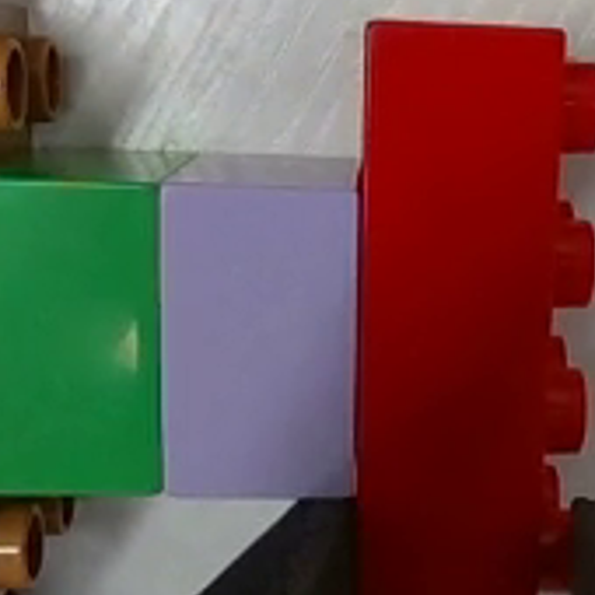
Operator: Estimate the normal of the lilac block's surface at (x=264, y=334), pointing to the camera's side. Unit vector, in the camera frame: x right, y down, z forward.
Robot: (-0.02, 0.16, -0.99)
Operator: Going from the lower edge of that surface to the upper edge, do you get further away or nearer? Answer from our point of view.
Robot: Nearer.
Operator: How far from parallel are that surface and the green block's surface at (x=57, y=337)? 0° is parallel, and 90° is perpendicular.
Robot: 1°.
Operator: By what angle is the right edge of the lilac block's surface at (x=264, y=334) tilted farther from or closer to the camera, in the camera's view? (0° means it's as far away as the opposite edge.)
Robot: 3° closer to the camera.
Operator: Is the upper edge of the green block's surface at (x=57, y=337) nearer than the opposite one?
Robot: Yes.
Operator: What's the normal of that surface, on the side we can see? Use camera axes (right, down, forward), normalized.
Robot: (-0.03, 0.15, -0.99)
